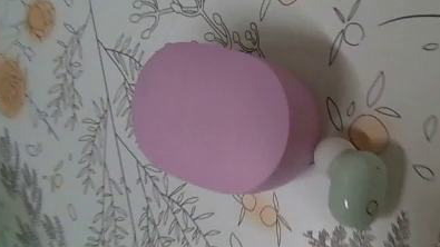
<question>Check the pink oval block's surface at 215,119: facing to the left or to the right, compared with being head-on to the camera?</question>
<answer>left</answer>
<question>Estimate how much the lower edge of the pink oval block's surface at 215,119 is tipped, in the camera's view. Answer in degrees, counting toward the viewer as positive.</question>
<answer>3</answer>
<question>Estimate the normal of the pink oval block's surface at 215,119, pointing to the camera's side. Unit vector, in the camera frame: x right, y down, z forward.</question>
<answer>x=-0.62, y=-0.04, z=-0.78</answer>
